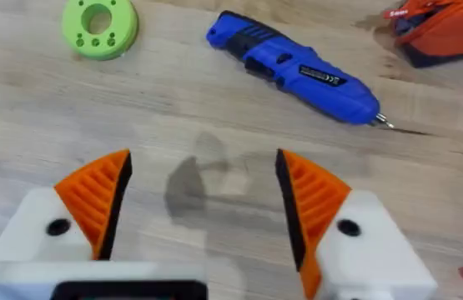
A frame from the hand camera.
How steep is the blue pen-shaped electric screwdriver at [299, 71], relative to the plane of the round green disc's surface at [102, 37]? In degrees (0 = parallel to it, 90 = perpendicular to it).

4°

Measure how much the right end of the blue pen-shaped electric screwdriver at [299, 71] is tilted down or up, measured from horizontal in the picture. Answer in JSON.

{"direction": "down", "degrees": 31}

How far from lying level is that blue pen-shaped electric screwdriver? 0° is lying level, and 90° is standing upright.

5°

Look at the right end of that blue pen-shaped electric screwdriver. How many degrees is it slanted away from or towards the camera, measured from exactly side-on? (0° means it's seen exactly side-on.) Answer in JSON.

{"direction": "towards", "degrees": 2}

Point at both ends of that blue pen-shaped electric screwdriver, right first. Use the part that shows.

[392, 127] and [214, 20]

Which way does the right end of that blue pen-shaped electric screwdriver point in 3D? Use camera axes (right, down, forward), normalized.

(0.82, 0.56, -0.08)

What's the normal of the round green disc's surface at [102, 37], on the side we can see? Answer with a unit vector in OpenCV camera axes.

(0.02, -0.04, -1.00)

